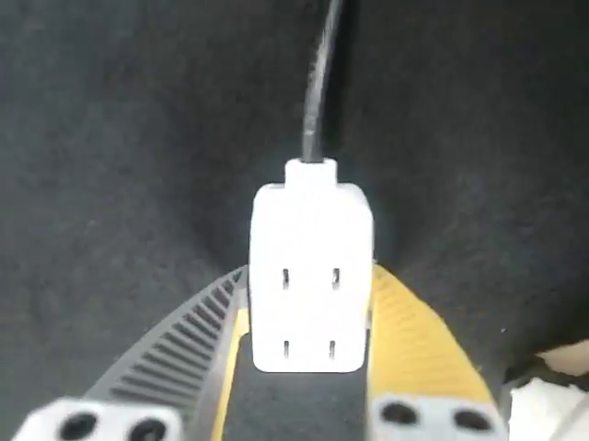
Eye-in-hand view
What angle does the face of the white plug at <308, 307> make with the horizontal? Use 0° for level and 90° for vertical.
4 degrees
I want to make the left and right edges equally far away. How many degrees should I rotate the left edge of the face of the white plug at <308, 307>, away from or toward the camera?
Turn it away from the camera by 4 degrees
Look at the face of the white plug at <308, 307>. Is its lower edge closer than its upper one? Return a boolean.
False
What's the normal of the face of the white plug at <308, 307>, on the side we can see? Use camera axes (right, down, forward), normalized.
x=0.03, y=0.38, z=-0.93
